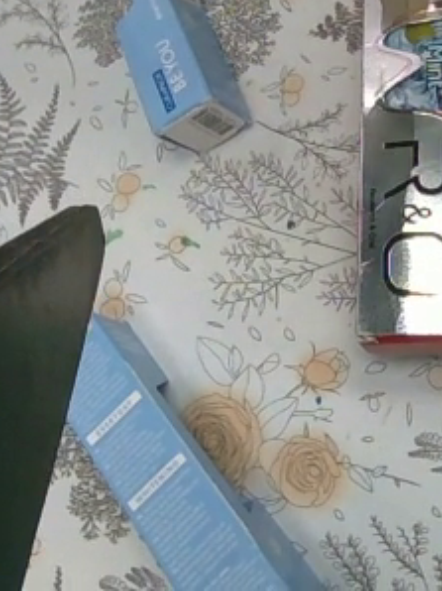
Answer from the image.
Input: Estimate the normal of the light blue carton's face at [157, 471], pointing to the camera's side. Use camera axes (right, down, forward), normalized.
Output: x=-0.36, y=-0.18, z=-0.91
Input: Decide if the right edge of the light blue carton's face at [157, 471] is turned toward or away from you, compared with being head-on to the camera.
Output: toward
